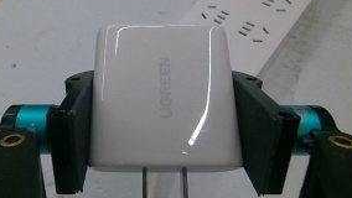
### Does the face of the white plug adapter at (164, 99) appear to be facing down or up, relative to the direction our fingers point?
Up

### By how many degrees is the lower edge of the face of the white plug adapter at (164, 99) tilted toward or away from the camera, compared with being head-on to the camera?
19 deg toward the camera

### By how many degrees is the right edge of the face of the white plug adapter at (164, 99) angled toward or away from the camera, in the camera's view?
2 deg away from the camera

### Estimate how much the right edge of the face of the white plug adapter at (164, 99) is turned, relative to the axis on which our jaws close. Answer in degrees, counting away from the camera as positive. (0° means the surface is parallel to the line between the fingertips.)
-4

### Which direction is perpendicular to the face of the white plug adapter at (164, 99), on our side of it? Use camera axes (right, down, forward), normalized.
(0.07, -0.32, -0.94)

